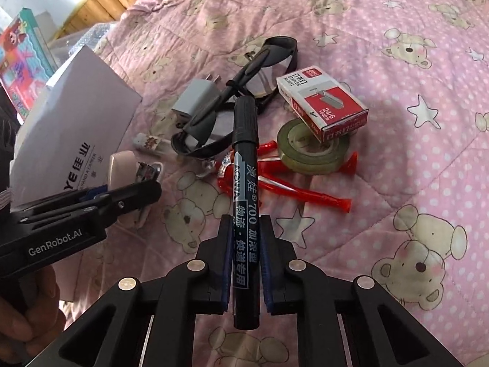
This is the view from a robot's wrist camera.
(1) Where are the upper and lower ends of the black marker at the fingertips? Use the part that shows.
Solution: column 246, row 96 and column 245, row 329
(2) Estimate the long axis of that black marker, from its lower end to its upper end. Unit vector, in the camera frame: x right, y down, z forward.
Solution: x=0.00, y=-0.95, z=0.32
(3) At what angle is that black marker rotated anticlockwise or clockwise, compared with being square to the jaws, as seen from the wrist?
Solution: 0°
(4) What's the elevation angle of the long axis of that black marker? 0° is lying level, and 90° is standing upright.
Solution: 3°
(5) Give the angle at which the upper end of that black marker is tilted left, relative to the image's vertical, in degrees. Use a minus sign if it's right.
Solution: 0
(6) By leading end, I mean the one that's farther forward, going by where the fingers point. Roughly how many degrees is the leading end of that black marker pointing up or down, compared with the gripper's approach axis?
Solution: Up by 51°
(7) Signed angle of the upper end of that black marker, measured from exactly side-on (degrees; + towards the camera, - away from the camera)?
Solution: -15
